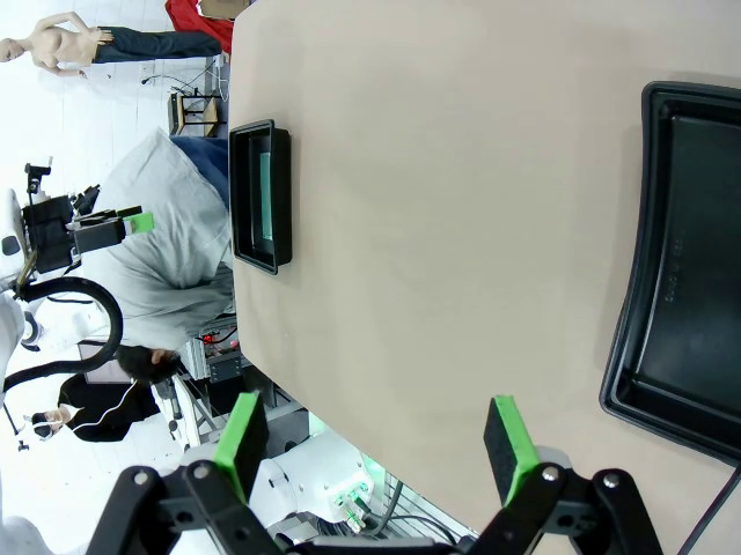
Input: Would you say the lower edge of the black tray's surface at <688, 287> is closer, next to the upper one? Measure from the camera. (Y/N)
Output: N
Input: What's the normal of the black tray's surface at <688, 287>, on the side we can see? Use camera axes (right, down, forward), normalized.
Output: (-0.74, 0.16, -0.66)
